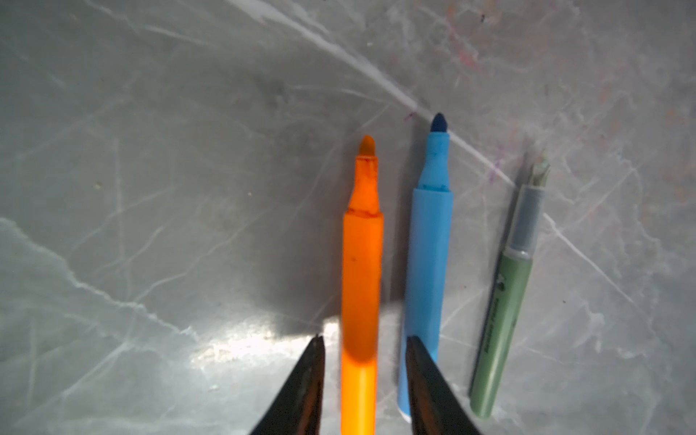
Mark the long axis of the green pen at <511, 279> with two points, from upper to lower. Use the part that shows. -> <543, 152> and <478, 416>
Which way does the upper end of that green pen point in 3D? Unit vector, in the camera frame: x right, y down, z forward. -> (0.19, -0.97, -0.13)
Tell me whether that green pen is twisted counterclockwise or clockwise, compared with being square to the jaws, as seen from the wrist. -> Clockwise.
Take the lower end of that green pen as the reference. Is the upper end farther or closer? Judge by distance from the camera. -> Closer.
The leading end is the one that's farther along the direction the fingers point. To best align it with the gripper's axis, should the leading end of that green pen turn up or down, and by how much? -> Turn it 69° down.
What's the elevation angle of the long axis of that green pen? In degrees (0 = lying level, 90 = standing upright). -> 4°.
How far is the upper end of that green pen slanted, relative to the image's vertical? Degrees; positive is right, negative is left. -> 14
